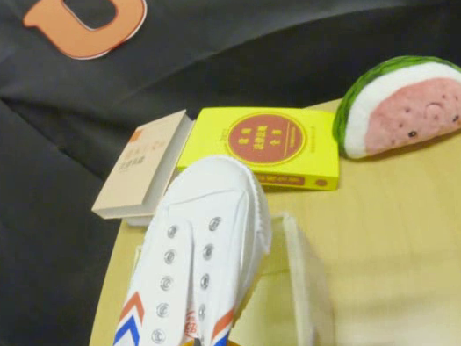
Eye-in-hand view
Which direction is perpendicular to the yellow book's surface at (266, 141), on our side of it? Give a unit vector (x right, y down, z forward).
(-0.18, -0.58, -0.79)
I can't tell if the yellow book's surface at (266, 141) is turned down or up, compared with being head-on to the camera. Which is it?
up
